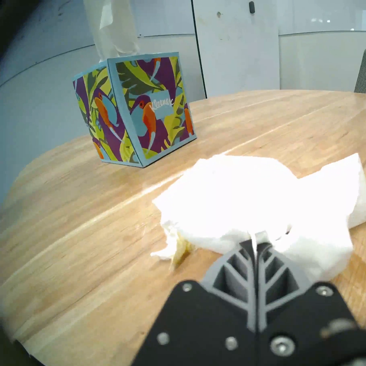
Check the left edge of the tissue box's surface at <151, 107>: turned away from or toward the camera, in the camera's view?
toward
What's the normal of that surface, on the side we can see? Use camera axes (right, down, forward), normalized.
(0.71, 0.13, -0.69)
